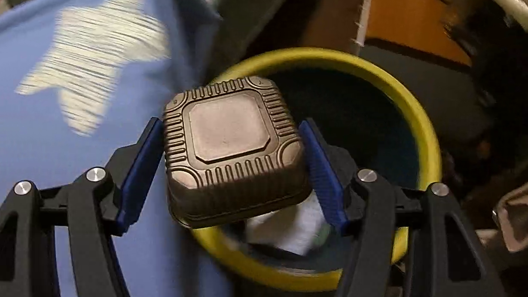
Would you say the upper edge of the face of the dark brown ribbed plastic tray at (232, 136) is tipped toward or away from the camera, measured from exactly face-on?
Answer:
Away from the camera
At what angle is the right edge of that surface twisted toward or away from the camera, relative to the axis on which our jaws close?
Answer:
Toward the camera by 3 deg
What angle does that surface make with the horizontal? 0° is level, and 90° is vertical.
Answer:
6 deg
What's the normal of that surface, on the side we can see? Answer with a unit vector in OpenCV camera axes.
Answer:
x=0.04, y=-0.49, z=-0.87
